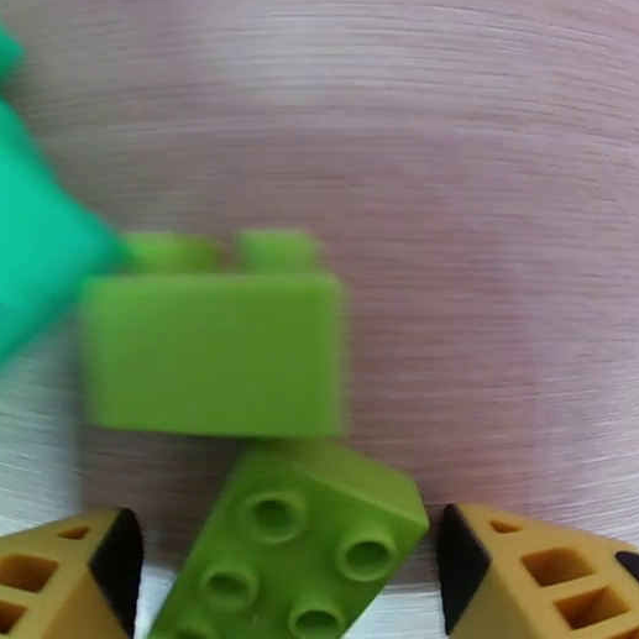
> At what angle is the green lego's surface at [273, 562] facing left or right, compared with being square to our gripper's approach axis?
left by 2 degrees
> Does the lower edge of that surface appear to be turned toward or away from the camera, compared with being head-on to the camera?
away
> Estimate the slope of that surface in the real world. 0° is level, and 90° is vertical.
3 degrees
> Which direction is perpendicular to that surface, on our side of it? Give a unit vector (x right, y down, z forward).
[0.03, 0.11, -0.99]
